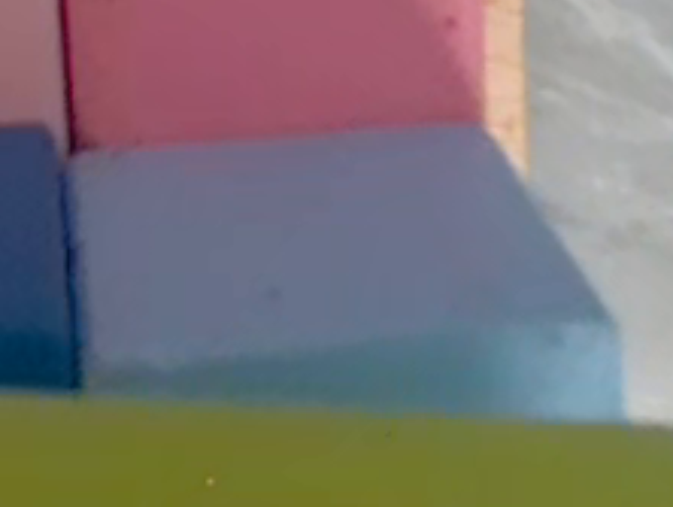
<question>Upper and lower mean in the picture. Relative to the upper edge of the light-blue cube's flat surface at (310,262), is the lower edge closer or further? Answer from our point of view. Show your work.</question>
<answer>Normal (right, down, forward): x=-0.04, y=-0.90, z=-0.44
Result: closer</answer>
